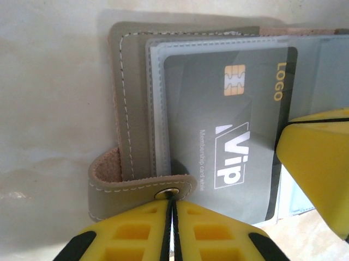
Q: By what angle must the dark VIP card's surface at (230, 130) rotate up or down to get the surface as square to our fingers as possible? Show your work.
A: Normal (right, down, forward): [0.30, 0.31, -0.90]
Fingers: [-0.01, -0.43, 0.90]
Result: turn it down by 7°
